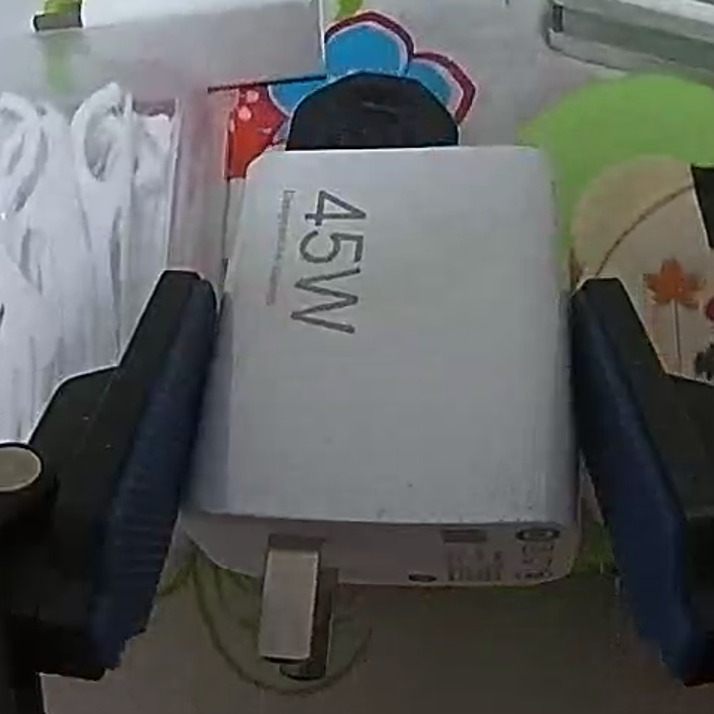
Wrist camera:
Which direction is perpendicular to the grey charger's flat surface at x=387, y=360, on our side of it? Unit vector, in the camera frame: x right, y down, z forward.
(-0.08, -0.44, -0.89)
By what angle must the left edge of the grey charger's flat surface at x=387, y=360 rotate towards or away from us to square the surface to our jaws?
Turn it 4 degrees towards us
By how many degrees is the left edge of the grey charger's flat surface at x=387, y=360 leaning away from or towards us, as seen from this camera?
4 degrees away
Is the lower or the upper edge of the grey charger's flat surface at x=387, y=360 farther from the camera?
Upper
